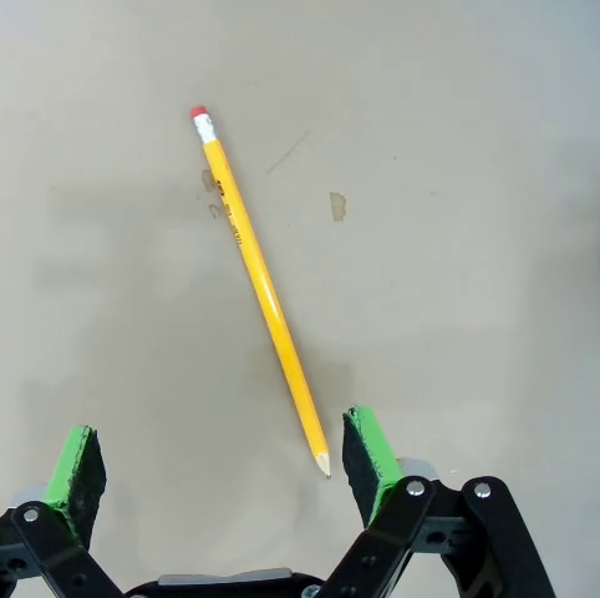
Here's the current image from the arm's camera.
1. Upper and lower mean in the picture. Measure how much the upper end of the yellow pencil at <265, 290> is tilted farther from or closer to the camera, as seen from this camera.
7 deg closer
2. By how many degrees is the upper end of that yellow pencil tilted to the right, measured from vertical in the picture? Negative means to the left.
-20
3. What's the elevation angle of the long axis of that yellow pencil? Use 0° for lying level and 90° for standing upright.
1 deg
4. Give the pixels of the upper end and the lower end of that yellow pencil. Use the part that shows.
<194, 107> and <328, 476>
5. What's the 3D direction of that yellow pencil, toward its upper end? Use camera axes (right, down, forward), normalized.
(-0.33, -0.93, -0.14)
